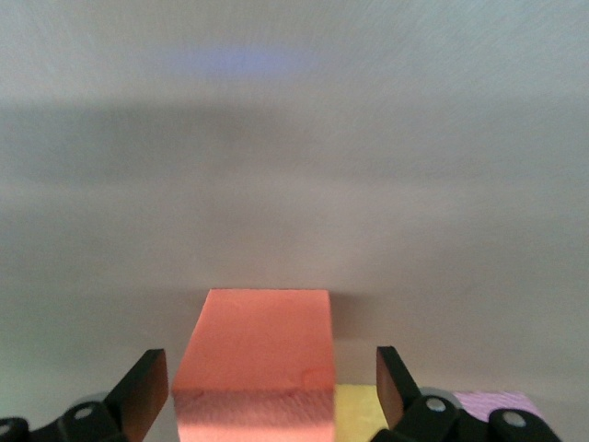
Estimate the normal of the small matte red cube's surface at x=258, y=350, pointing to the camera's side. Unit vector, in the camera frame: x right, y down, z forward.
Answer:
(0.00, -0.93, -0.36)
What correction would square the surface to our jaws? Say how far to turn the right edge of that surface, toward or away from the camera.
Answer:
0 degrees
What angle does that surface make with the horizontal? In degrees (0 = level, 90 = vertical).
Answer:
88 degrees
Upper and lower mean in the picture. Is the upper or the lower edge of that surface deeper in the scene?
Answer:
upper
